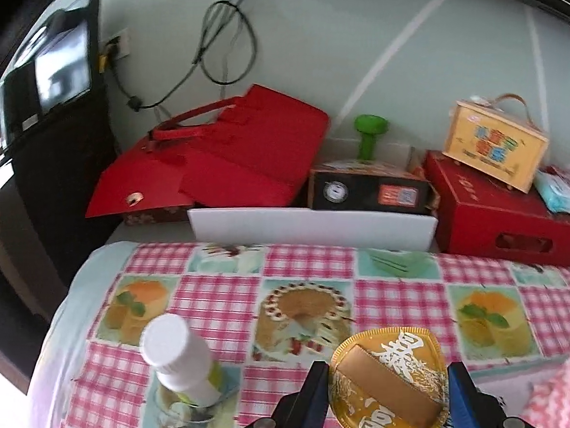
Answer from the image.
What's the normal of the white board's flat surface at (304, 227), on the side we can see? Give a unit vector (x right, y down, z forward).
x=-0.21, y=0.35, z=-0.91
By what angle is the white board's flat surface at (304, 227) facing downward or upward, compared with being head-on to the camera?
24° downward
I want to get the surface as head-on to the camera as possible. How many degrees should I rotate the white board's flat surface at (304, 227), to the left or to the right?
turn it 10° to the right
